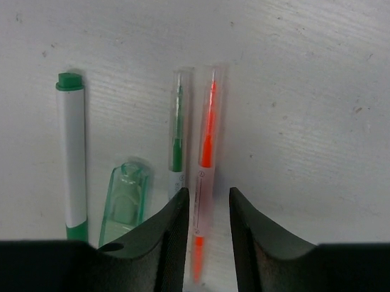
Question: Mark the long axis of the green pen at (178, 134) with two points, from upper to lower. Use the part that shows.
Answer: (182, 67) and (175, 199)

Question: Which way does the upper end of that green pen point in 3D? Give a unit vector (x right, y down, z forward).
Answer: x=0.07, y=-0.95, z=-0.32

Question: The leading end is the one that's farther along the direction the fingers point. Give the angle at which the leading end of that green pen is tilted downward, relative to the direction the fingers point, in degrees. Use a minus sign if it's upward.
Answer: -60

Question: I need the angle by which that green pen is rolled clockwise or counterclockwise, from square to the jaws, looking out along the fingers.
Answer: 6 deg CW

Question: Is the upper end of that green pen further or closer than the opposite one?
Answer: Closer

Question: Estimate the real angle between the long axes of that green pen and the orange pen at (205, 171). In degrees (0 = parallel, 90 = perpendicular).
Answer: 3 deg

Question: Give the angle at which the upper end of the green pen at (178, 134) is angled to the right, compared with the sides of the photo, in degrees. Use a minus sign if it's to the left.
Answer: 3

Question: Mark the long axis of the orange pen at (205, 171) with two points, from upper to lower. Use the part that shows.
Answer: (215, 65) and (195, 283)

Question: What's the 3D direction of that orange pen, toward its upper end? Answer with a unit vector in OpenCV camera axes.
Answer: x=0.07, y=-0.93, z=-0.36

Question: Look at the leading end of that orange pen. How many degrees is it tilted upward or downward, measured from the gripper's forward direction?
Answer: 63 deg up

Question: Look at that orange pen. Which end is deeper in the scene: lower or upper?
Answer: Lower

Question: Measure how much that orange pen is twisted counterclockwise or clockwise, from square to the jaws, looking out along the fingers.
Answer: 6 deg CW

